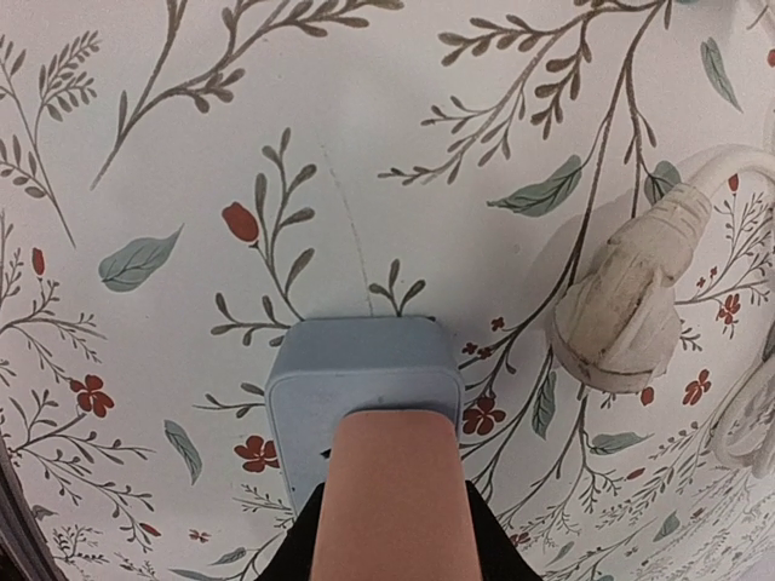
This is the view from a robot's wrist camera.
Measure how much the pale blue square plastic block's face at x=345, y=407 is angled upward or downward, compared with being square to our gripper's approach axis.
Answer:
upward by 4 degrees
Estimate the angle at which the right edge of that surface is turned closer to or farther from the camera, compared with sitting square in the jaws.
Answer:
farther from the camera by 2 degrees
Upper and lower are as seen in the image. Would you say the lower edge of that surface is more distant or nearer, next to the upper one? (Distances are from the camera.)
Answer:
more distant
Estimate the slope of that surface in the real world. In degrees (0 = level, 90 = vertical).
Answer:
3 degrees
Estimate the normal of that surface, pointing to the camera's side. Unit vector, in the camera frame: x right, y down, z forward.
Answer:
(0.03, 0.37, -0.93)
